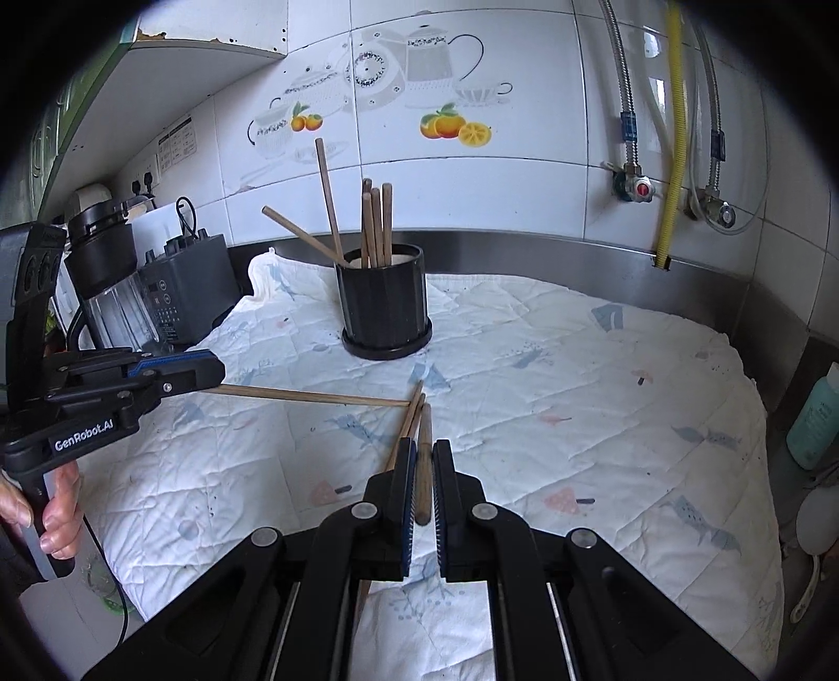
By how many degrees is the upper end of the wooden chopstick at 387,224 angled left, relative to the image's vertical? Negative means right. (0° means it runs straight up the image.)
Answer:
1
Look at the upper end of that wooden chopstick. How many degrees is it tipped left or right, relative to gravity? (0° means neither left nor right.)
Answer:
right by 4 degrees
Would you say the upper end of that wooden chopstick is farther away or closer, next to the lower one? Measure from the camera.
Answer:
closer
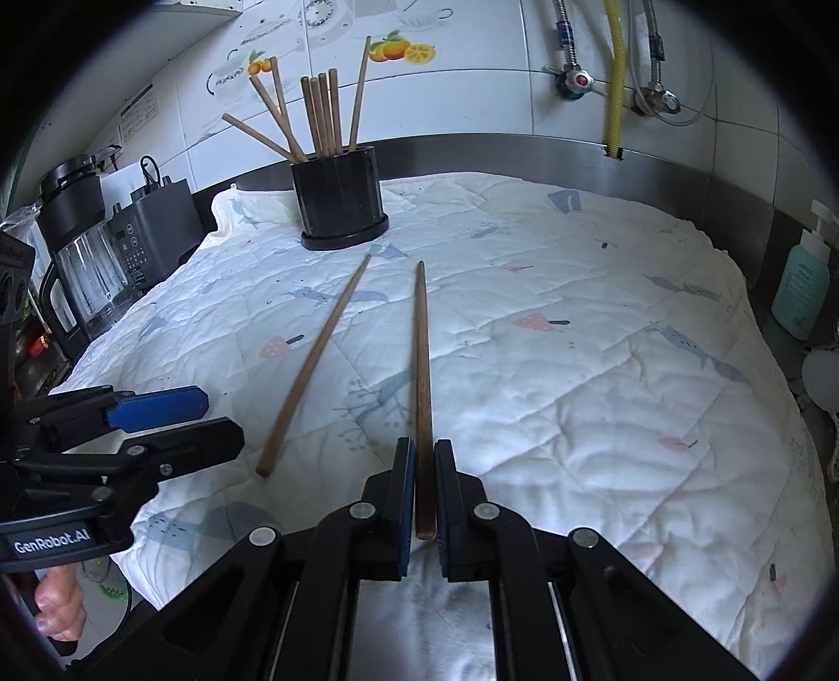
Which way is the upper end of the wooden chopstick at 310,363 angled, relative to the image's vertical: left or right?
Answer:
right
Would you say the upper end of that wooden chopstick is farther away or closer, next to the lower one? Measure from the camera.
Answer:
farther away
